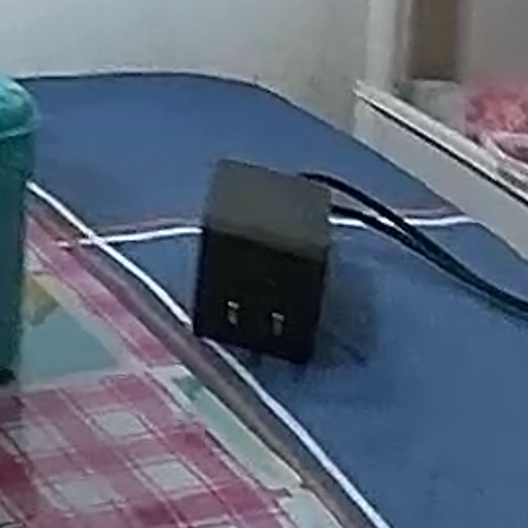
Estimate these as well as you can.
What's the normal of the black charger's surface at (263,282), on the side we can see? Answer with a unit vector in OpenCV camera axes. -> [-0.06, 0.35, -0.93]
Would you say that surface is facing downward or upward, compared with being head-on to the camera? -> downward
